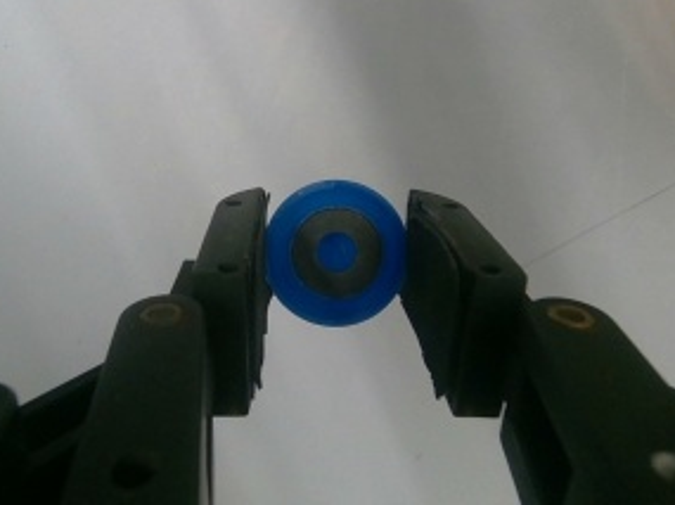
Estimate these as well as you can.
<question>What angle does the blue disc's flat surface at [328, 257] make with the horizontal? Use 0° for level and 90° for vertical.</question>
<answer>6 deg</answer>
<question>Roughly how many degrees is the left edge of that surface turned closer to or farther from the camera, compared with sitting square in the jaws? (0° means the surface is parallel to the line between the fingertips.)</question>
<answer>Farther by 2 deg</answer>
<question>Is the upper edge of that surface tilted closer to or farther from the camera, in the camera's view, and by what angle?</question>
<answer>Closer by 4 deg</answer>
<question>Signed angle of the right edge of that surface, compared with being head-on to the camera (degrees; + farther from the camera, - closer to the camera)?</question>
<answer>2</answer>
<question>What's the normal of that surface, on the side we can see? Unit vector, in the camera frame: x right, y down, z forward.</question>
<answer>[0.06, 0.07, -1.00]</answer>
